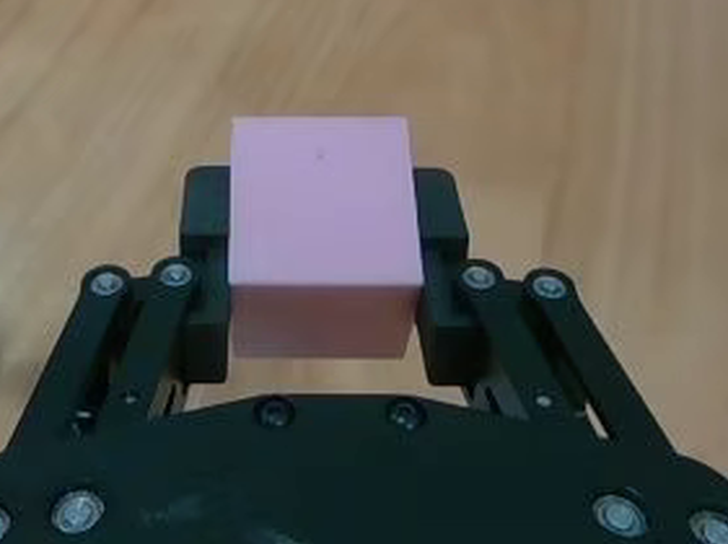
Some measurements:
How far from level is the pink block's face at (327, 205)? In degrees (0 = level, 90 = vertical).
15°

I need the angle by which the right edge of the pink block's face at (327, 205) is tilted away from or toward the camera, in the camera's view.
away from the camera by 4°

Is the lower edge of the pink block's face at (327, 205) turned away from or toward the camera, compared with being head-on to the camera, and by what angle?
toward the camera by 28°

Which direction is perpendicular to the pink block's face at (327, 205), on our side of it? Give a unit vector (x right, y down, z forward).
[0.08, -0.42, -0.90]

